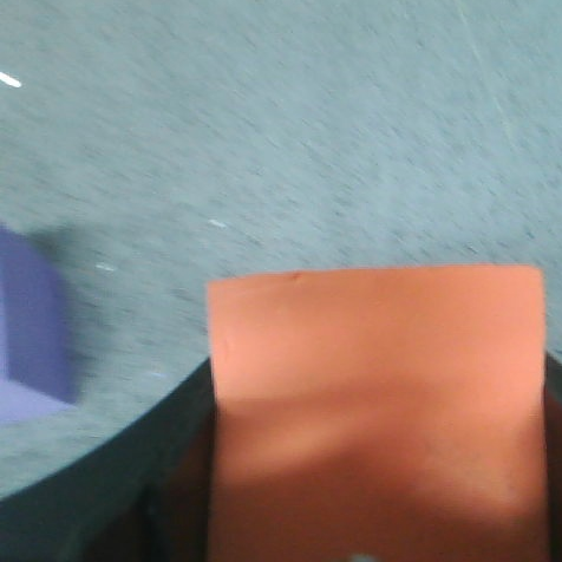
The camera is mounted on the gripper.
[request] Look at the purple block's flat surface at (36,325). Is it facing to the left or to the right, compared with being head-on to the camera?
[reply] Right.
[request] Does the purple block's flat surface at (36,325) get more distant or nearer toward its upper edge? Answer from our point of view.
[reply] More distant.
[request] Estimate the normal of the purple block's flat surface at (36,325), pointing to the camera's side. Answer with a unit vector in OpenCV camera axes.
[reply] (0.98, -0.21, 0.04)
